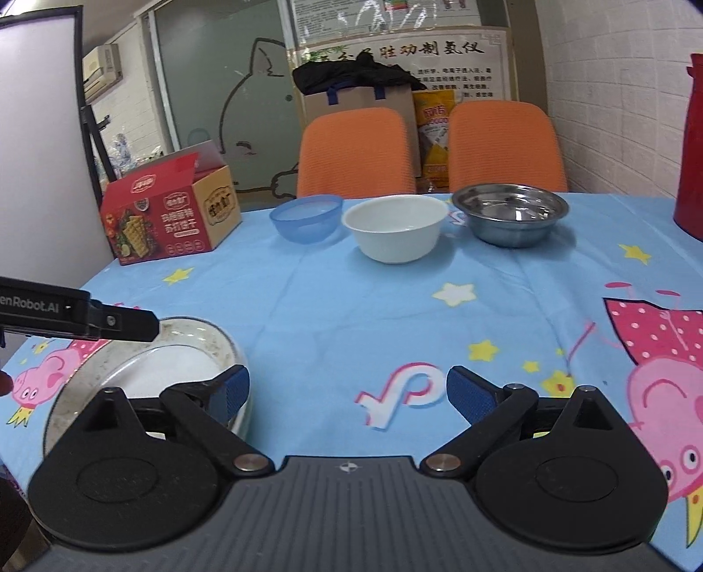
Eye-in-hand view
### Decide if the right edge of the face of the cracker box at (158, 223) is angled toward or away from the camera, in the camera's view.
toward

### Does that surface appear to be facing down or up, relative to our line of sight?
down

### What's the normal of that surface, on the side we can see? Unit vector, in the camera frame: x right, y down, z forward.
x=-0.11, y=0.52, z=-0.85

